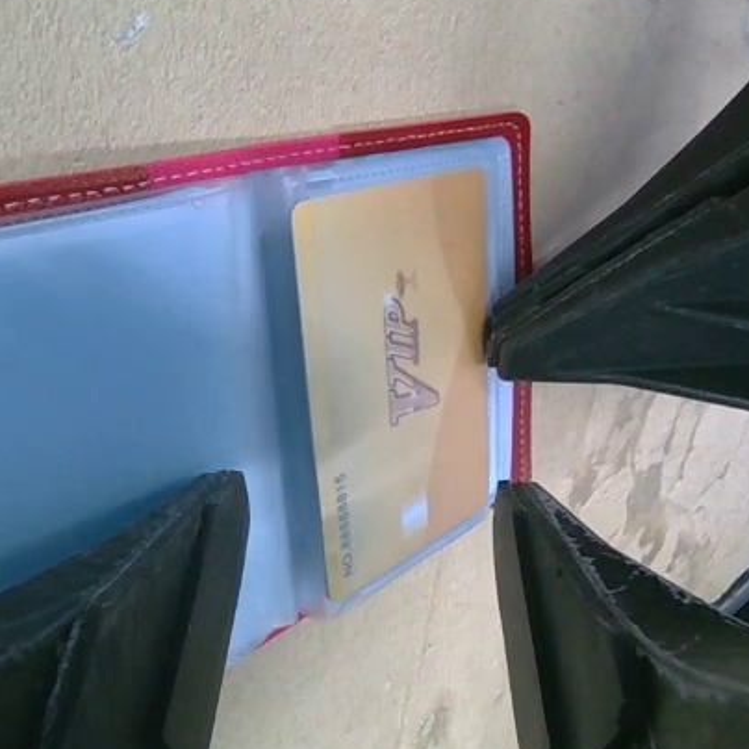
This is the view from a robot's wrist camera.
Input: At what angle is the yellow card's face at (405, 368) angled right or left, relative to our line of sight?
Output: right by 47 deg
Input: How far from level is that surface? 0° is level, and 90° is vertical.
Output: 3 deg
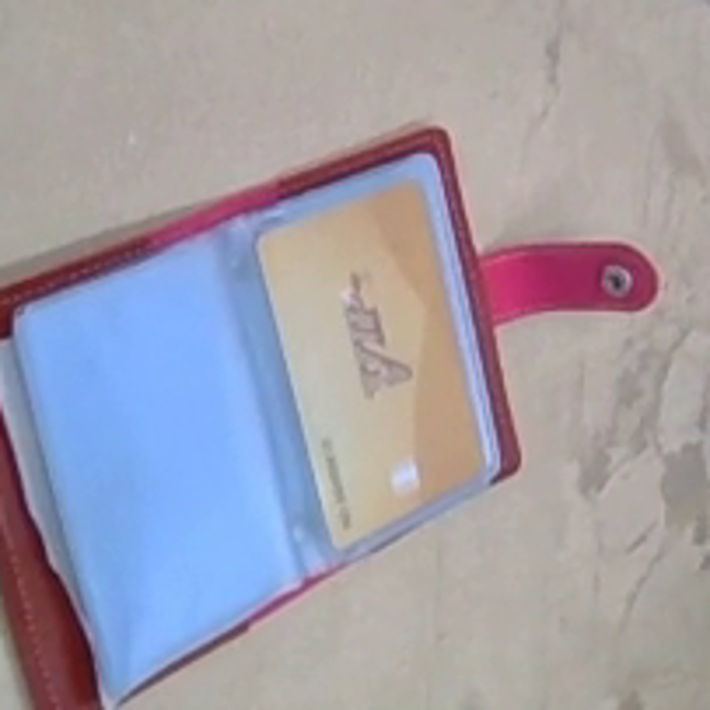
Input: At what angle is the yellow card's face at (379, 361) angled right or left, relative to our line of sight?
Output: right by 38 deg
